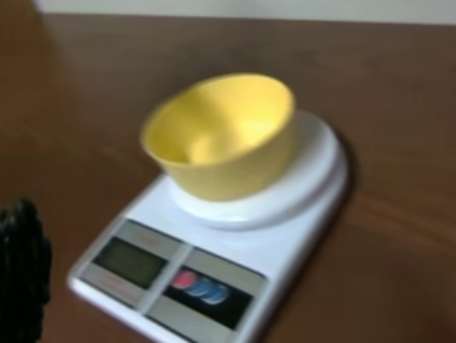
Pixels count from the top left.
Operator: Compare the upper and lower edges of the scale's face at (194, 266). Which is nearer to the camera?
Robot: the lower edge
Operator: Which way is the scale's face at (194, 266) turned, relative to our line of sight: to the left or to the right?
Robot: to the left
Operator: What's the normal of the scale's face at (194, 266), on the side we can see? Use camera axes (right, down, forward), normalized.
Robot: (-0.33, -0.68, -0.65)
